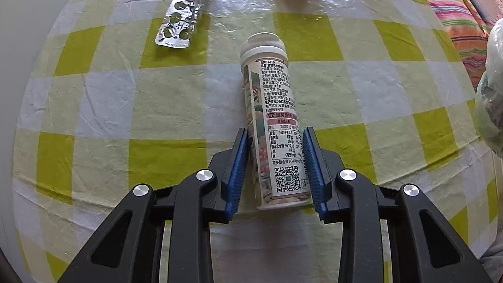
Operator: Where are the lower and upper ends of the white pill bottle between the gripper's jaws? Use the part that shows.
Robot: (287, 207) and (258, 32)
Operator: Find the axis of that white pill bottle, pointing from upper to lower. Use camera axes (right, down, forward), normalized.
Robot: [0.10, 0.94, -0.32]
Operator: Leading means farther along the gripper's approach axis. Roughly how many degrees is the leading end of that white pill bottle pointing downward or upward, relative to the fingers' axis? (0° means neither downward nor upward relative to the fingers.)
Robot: up by 41°
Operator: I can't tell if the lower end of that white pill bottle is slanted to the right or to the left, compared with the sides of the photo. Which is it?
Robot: right
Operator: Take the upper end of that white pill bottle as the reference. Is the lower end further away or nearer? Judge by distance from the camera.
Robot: nearer
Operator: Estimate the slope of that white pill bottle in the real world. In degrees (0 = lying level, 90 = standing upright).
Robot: 6°
